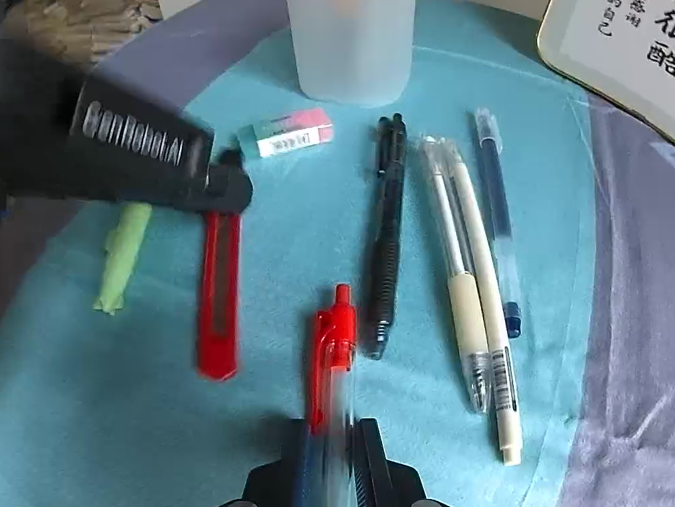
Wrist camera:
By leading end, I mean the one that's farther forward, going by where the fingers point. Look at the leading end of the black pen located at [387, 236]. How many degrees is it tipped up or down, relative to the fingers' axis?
up by 49°
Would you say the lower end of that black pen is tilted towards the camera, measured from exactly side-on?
yes
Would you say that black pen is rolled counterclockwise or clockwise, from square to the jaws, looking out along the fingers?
clockwise
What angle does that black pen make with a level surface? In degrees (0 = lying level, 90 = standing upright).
1°
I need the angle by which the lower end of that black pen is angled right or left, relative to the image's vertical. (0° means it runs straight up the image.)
left by 4°
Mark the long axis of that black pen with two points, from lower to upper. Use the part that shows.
[376, 358] and [394, 113]
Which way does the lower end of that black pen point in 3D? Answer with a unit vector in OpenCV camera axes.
x=-0.13, y=0.80, z=-0.59
